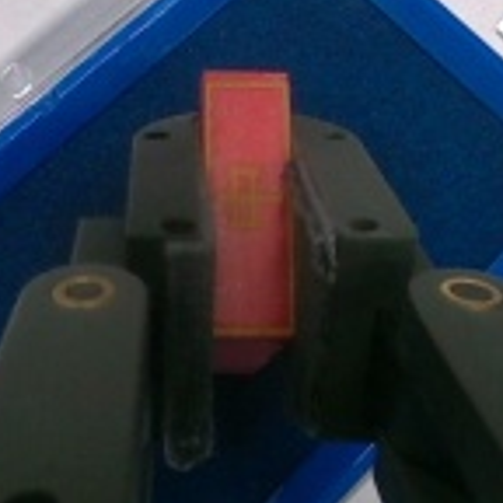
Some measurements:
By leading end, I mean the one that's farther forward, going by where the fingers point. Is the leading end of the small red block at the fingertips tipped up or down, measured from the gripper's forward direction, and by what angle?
62° up
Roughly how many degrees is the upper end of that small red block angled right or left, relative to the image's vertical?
3° left
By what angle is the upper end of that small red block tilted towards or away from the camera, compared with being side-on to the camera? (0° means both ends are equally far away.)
14° away
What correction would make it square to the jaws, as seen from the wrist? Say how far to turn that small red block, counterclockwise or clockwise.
Turn it 3° clockwise
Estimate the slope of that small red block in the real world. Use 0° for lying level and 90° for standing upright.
2°
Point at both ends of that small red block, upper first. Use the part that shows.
(242, 69) and (260, 371)
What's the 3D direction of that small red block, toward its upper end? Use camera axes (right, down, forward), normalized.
[-0.06, -0.98, 0.19]
